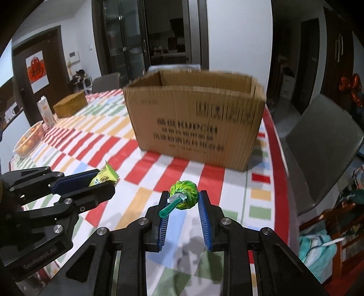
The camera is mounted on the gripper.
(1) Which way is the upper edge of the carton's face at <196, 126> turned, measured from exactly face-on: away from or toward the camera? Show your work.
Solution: Normal (right, down, forward): (-0.35, 0.66, -0.67)
Result: Toward.
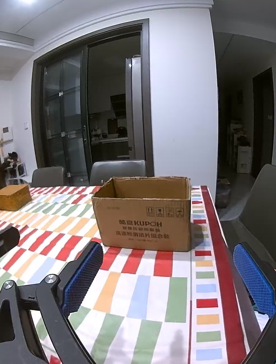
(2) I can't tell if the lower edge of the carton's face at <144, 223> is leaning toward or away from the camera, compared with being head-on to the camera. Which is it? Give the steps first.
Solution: Normal (right, down, forward): (-0.26, 0.36, -0.90)
Result: Away.
